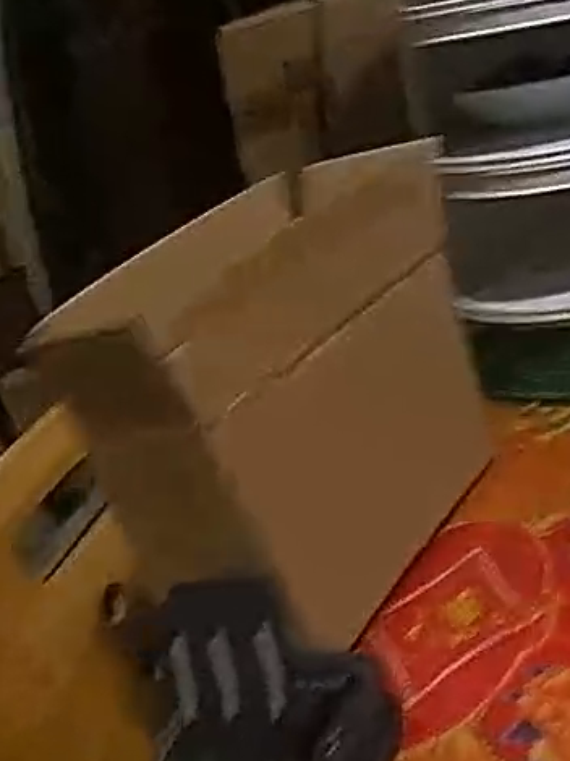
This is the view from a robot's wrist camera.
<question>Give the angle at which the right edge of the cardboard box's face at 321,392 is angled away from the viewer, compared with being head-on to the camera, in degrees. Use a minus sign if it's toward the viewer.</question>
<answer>49</answer>
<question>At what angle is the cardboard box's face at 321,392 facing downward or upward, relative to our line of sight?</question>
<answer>Upward by 1 degree</answer>
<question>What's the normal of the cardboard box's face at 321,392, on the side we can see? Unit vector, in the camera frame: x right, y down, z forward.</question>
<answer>(0.72, -0.02, -0.69)</answer>
